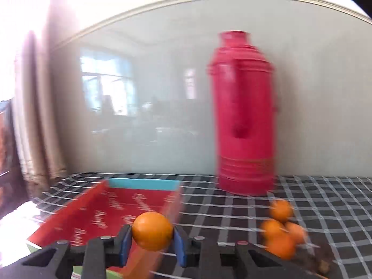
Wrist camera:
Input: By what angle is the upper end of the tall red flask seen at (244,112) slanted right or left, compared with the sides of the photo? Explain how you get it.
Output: Ends: upper (231,31); lower (245,195)
Result: 5 degrees left
